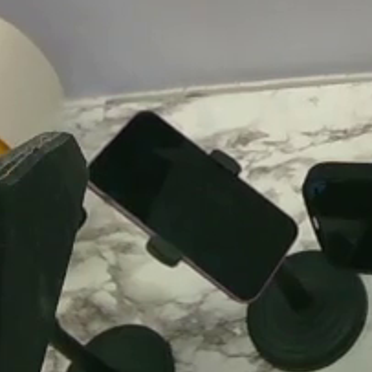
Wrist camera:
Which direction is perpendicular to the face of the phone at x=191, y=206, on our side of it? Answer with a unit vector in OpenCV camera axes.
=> [0.18, -0.32, -0.93]
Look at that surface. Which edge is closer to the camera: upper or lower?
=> Lower.
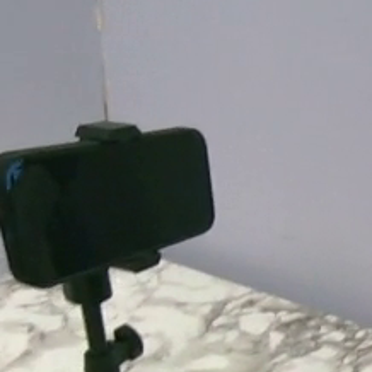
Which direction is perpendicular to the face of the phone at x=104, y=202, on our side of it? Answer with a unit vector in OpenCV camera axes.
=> [0.75, 0.11, -0.65]
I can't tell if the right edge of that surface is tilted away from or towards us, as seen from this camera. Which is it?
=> Away.
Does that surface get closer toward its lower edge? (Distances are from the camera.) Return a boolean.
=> False
